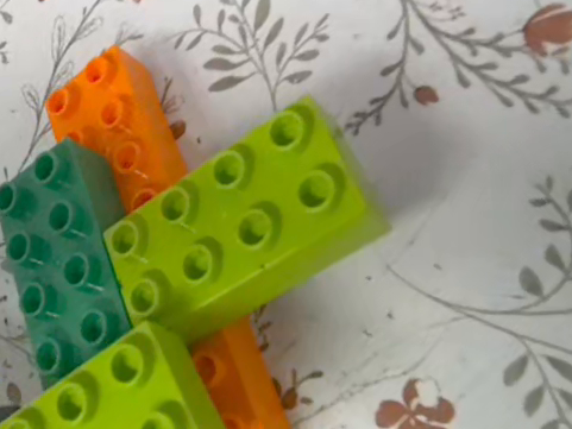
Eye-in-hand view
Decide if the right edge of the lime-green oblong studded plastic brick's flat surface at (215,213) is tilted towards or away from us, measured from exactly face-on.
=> Towards.
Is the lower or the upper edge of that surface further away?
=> Upper.
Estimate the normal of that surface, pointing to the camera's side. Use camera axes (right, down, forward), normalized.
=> x=-0.30, y=-0.23, z=-0.93
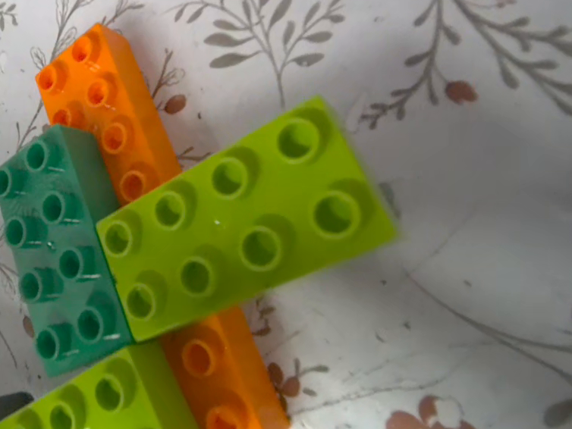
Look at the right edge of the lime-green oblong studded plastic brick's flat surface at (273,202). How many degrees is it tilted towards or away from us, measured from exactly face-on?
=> 20 degrees towards.
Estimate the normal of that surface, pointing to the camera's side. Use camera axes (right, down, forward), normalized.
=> x=-0.32, y=-0.11, z=-0.94
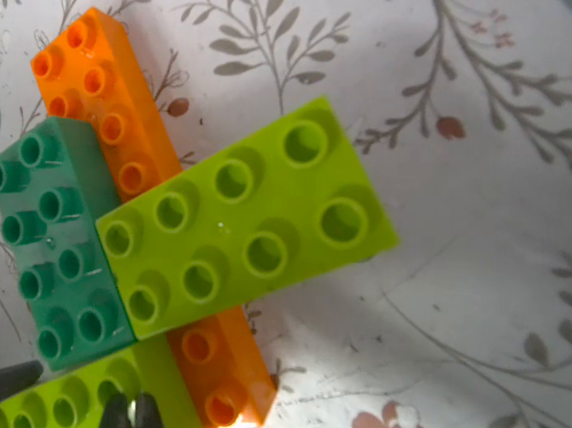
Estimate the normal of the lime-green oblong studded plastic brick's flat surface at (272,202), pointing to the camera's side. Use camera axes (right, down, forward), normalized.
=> x=-0.16, y=0.14, z=-0.98
